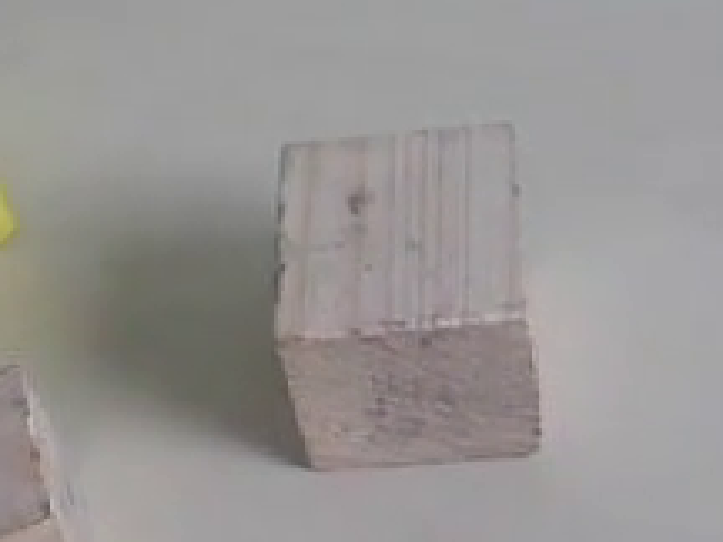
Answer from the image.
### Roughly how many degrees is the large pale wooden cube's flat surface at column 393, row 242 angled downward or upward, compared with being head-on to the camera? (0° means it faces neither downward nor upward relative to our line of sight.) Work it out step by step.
Normal (right, down, forward): [-0.16, -0.59, -0.79]
Result: Up by 38 degrees.

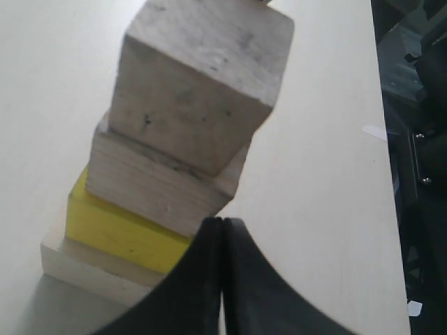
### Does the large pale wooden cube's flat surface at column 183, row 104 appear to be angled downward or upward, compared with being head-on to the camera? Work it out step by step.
Normal (right, down, forward): [-0.24, 0.78, -0.57]
Result: Down.

